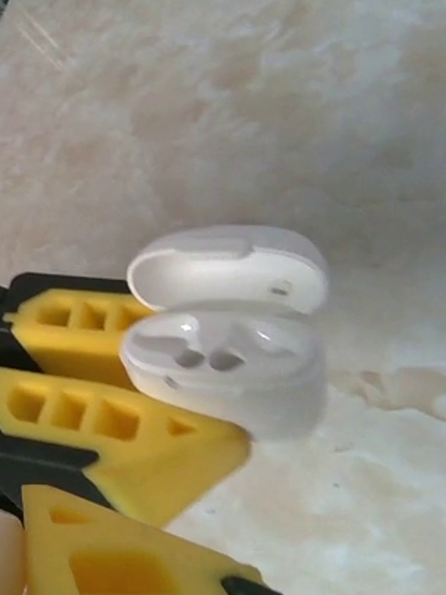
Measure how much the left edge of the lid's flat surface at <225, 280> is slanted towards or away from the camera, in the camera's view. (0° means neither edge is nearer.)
away from the camera by 12°
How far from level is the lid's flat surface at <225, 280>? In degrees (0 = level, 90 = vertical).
64°
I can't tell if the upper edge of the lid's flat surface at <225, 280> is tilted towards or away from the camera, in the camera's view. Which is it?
towards the camera
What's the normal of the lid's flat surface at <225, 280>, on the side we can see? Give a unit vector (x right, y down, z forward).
x=-0.17, y=0.67, z=-0.72
